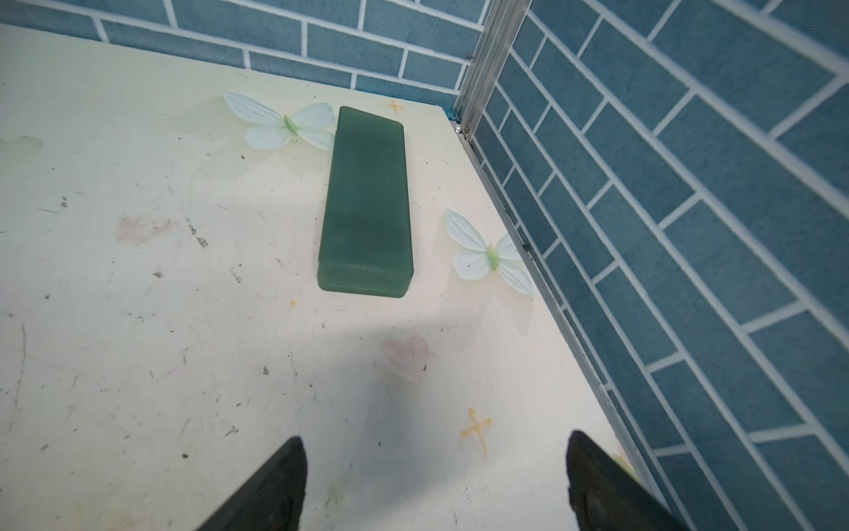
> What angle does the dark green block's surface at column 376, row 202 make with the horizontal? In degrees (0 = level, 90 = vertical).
3°
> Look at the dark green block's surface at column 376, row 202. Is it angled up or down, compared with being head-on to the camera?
up
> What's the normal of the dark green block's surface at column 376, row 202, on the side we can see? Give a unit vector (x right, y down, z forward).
(0.26, -0.58, -0.77)
